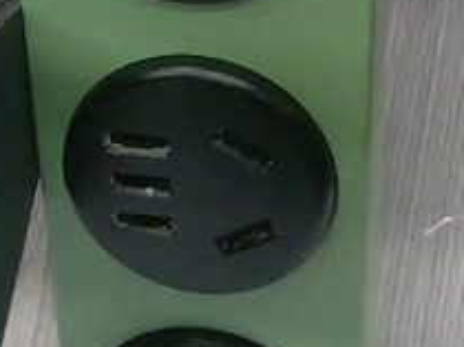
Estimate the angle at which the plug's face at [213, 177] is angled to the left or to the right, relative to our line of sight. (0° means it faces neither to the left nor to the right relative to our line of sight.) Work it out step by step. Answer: Normal (right, down, forward): x=-0.17, y=0.61, z=-0.77
Result: 14 degrees left
